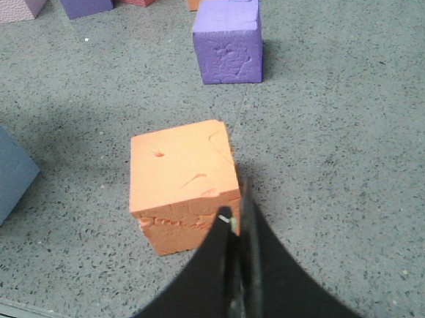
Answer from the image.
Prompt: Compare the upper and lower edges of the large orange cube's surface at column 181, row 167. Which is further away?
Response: the upper edge

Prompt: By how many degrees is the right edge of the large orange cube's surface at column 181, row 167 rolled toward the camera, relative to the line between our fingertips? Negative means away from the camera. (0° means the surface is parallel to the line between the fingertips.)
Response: 4

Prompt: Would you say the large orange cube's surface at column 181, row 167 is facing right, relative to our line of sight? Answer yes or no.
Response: no

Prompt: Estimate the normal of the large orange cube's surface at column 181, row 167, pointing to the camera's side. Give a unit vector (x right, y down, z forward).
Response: x=-0.14, y=-0.61, z=-0.78

